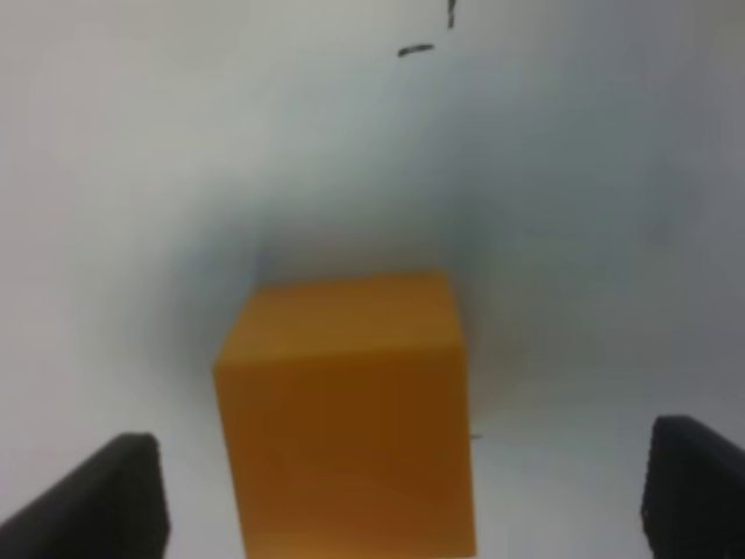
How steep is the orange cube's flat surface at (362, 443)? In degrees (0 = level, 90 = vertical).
6 degrees
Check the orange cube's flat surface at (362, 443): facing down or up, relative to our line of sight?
Down
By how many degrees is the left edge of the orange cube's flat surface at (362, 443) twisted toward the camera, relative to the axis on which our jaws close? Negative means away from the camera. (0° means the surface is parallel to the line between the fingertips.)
3
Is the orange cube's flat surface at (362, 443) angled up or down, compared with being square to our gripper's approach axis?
Up
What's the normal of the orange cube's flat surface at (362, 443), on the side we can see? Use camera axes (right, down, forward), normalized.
(0.08, 0.22, -0.97)
